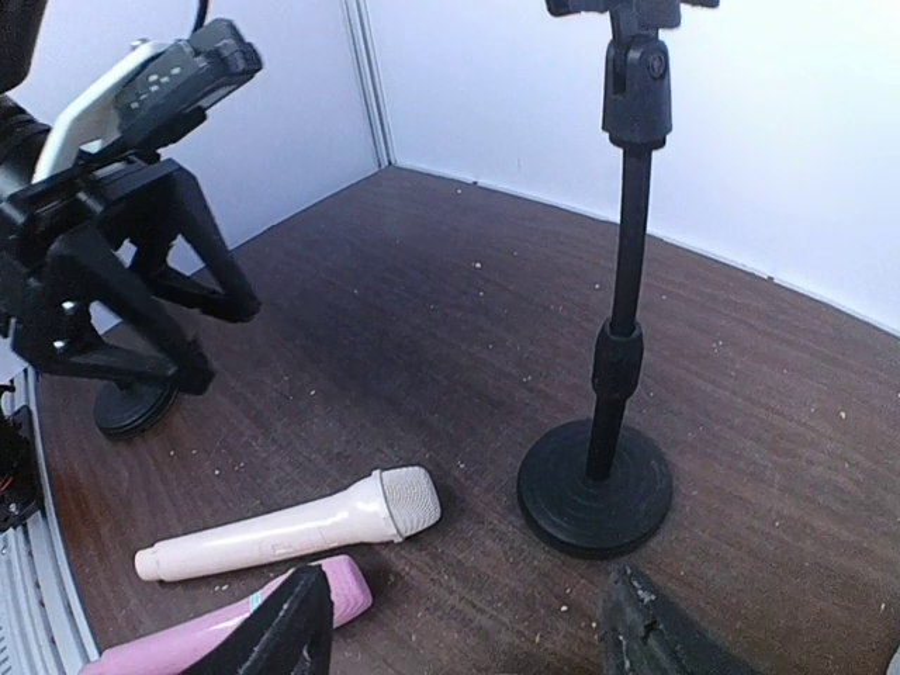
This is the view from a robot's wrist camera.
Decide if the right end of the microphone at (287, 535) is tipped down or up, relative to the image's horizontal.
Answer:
Up.
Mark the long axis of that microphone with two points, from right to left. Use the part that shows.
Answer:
(435, 490) and (136, 569)
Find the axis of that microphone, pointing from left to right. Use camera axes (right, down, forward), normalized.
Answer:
x=0.94, y=-0.33, z=0.04
